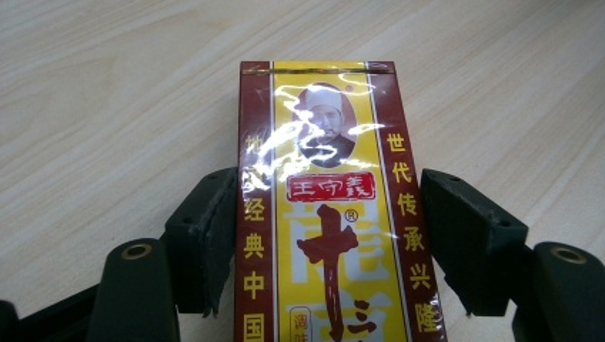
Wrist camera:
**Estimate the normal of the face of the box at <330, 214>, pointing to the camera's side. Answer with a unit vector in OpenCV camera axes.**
x=0.05, y=-0.37, z=-0.93

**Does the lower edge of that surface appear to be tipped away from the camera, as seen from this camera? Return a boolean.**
false

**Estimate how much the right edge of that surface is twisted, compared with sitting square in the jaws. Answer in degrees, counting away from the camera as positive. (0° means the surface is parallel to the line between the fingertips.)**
3

